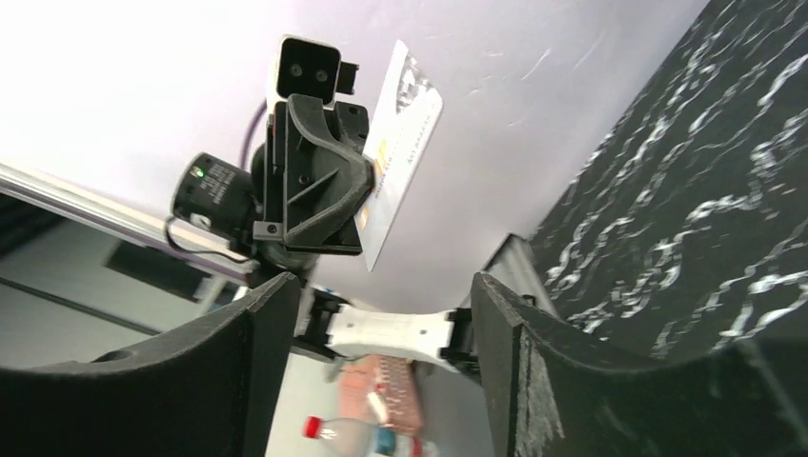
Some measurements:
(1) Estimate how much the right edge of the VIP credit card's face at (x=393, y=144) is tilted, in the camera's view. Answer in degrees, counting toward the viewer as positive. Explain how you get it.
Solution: Normal (right, down, forward): [-0.92, -0.06, -0.40]
Result: 69
